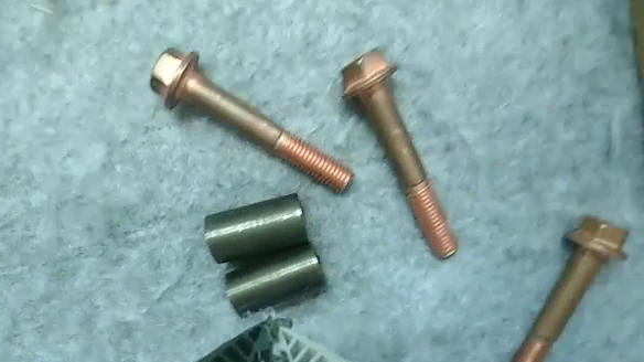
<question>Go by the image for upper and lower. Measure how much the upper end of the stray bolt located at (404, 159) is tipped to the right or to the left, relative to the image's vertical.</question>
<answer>24° left.</answer>
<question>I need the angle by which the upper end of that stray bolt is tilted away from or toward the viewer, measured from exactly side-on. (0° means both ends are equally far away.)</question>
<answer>12° toward.</answer>
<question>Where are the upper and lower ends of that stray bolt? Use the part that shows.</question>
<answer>(358, 57) and (449, 256)</answer>
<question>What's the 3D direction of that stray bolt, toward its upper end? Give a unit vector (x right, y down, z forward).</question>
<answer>[-0.46, -0.87, -0.16]</answer>
